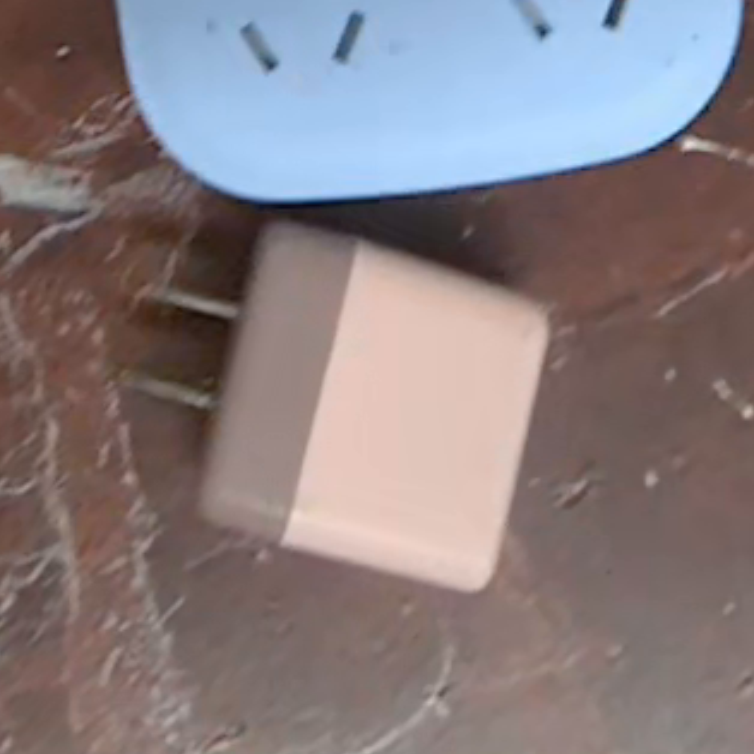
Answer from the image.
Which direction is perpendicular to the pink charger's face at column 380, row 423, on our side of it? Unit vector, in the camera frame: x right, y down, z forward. x=0.12, y=0.15, z=-0.98
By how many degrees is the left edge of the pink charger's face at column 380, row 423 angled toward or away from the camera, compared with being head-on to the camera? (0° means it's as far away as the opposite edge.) Toward by 7°.
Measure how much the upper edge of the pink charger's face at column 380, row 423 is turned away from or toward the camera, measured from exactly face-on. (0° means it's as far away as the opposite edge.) Toward by 10°.
